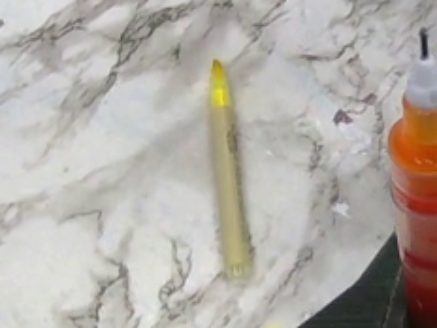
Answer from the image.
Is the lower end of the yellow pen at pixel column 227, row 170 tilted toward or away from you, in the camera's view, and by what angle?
14° toward
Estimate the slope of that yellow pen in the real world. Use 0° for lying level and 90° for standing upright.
1°
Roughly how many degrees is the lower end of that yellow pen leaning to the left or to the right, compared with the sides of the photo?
6° right
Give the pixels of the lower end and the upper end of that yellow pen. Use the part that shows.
column 239, row 279 and column 216, row 61
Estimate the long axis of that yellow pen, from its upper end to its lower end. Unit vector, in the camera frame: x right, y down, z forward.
x=0.10, y=0.97, z=-0.24
